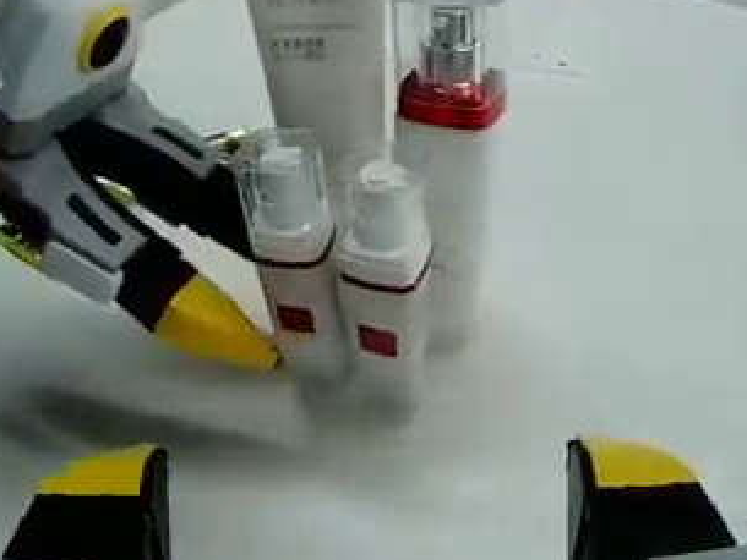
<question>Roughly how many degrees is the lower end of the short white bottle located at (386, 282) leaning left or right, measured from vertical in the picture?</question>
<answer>right by 1 deg</answer>
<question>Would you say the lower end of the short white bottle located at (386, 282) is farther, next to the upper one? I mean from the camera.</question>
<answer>yes</answer>
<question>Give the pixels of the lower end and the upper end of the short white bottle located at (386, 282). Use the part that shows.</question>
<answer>(388, 410) and (383, 155)</answer>
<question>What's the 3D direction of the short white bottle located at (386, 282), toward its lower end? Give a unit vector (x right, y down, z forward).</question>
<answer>x=0.03, y=0.79, z=0.62</answer>
